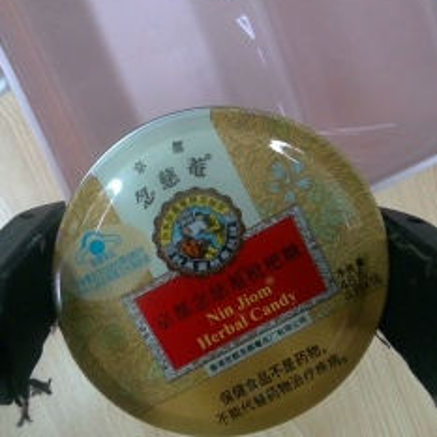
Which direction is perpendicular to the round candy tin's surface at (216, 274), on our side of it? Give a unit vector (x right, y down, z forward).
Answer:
x=0.16, y=0.15, z=-0.98
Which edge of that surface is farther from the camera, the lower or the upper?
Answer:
lower
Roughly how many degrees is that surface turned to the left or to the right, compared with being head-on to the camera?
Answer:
right by 9 degrees
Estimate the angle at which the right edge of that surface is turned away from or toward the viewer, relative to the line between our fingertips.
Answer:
away by 2 degrees
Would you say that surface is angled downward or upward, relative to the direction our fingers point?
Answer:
up
